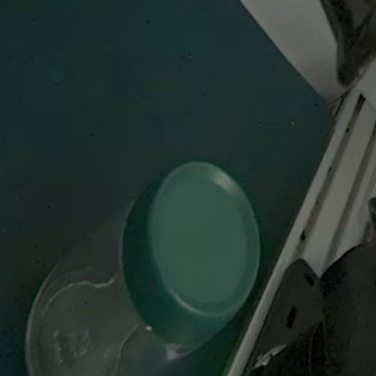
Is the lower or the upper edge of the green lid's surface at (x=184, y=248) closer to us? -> the lower edge
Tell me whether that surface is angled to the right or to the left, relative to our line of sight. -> to the right
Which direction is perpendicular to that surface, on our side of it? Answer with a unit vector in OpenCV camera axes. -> (0.60, -0.40, -0.69)
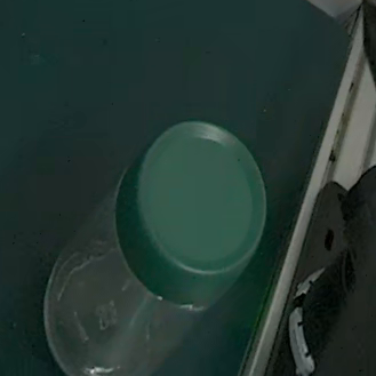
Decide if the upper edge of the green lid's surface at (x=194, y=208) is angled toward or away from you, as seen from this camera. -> away from me
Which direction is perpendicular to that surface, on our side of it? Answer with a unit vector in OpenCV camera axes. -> (0.46, -0.45, -0.77)
